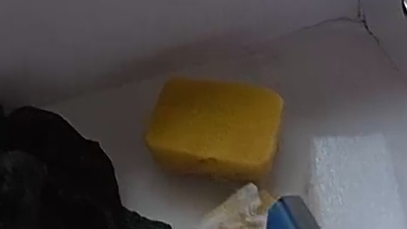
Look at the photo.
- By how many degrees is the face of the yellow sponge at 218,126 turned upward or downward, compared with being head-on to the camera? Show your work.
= Normal (right, down, forward): x=-0.11, y=-0.54, z=-0.83
Result: 32 deg upward
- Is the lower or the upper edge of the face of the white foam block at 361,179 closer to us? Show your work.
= Normal (right, down, forward): x=0.04, y=-0.43, z=-0.90
Result: The lower edge
